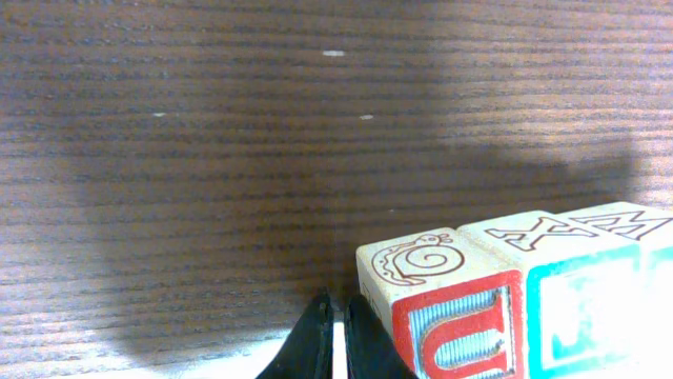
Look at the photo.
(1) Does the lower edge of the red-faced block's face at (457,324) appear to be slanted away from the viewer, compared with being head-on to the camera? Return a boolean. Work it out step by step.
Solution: Normal (right, down, forward): [0.12, 0.12, -0.99]
Result: True
